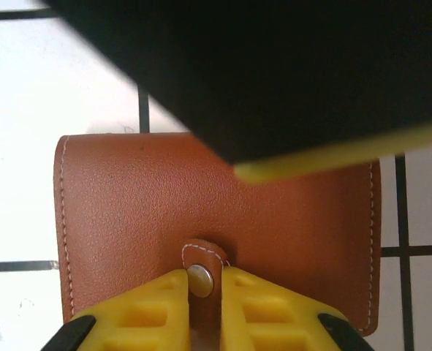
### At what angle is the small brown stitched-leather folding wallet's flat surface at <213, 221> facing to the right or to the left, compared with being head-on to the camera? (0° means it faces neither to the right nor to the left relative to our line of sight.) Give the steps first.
Normal (right, down, forward): (0.02, 0.01, -1.00)
Result: 1 deg to the right

